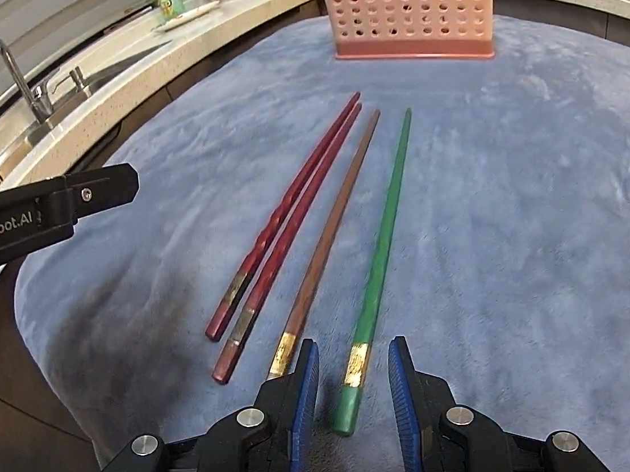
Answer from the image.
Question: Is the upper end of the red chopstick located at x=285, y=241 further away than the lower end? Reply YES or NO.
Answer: YES

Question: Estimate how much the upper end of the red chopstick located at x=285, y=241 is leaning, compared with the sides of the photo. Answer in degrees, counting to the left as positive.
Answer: -27

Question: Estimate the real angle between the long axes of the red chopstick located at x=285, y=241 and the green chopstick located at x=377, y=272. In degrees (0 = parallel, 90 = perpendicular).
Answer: 5°.

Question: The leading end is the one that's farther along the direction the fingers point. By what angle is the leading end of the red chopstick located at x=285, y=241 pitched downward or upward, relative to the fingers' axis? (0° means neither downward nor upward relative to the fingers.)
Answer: 40° up.

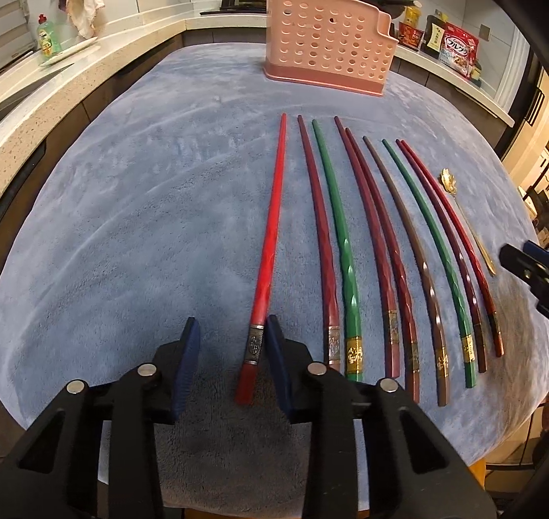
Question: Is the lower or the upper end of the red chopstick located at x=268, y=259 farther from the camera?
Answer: Upper.

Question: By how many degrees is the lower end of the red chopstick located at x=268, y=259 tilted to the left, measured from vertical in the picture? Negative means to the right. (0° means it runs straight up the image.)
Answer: 8

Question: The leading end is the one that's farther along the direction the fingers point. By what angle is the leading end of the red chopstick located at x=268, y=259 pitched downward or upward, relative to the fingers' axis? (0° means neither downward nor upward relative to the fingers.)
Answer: 48° up.

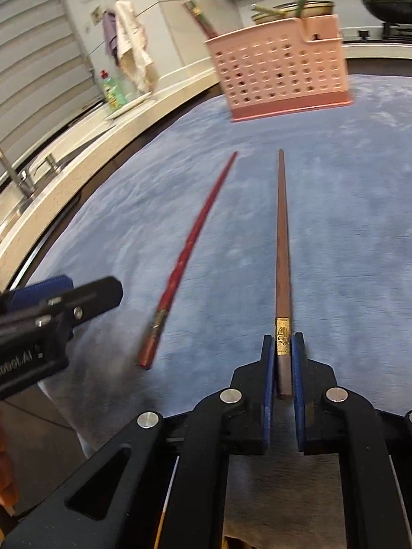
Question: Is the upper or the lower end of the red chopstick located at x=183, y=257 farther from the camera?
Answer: Upper.

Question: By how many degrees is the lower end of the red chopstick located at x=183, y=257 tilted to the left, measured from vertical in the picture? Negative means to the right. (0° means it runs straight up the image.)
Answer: 23

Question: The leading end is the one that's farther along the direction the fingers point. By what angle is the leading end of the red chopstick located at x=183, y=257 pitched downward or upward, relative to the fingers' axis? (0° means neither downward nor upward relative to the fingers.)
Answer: 40° up.

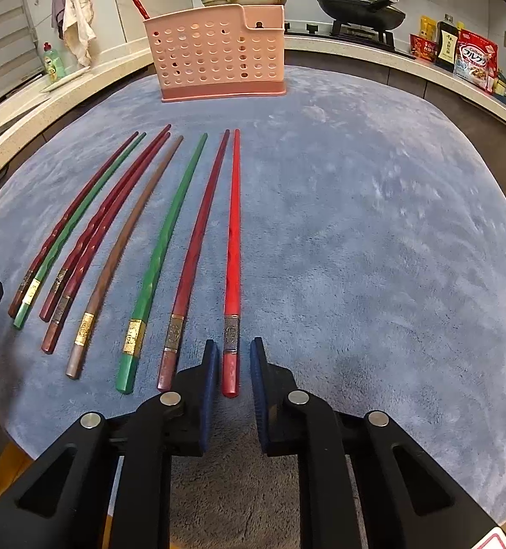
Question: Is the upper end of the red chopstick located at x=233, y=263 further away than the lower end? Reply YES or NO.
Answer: YES

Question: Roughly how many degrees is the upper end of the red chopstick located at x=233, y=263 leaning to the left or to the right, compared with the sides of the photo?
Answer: 2° right.

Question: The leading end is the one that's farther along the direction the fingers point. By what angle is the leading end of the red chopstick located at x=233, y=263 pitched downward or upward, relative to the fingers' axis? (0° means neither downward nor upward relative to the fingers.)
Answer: 44° up.

